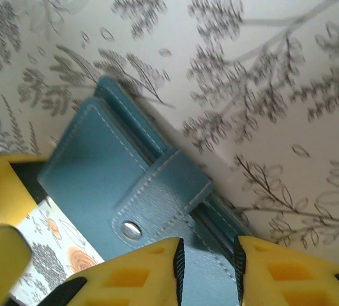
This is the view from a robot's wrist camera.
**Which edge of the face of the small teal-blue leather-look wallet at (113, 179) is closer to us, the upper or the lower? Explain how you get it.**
Normal (right, down, forward): [-0.52, 0.31, -0.80]
Result: The upper edge

